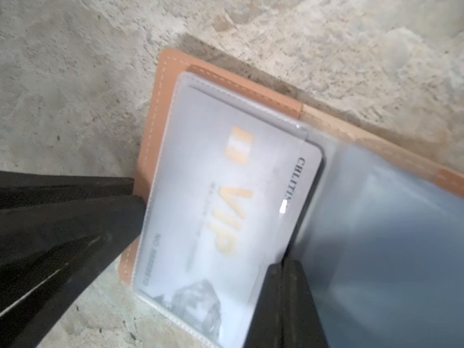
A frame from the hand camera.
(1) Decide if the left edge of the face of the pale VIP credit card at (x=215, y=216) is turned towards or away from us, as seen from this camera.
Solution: Away
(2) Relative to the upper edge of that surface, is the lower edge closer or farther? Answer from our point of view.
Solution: Farther
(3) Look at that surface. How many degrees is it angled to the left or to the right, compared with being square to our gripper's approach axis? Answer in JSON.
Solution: {"direction": "left", "degrees": 21}
